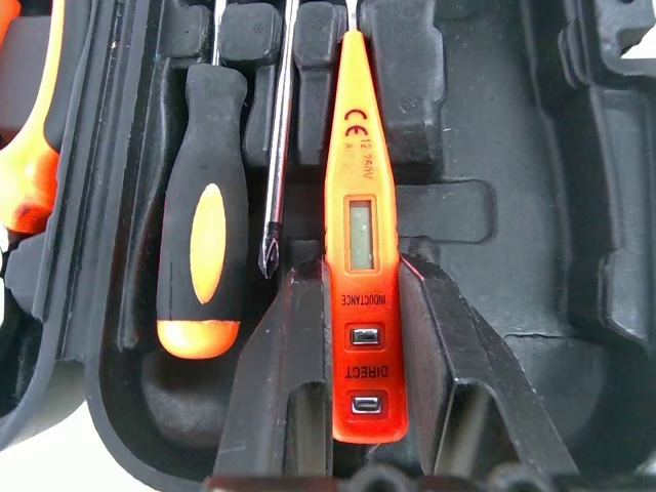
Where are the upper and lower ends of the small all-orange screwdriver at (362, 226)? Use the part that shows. (351, 0) and (371, 443)
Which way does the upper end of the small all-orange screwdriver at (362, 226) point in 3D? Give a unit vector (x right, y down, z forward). [-0.02, -0.97, 0.24]
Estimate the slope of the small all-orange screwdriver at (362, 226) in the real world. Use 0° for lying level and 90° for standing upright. 2 deg
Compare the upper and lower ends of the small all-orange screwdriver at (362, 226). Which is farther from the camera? upper
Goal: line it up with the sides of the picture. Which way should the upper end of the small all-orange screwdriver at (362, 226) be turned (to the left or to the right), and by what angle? turn it right by 3 deg
